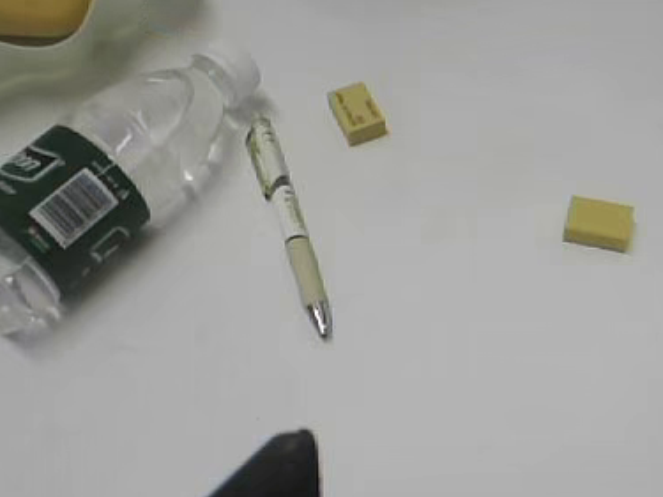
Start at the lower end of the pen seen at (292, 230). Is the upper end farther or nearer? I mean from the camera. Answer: Farther
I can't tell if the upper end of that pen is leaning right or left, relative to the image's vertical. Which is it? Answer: Left
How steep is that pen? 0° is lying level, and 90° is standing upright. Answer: 1 degree
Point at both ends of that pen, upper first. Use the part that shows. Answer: (254, 118) and (328, 338)
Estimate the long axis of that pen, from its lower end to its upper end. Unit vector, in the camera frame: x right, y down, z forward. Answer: [-0.27, -0.75, 0.61]
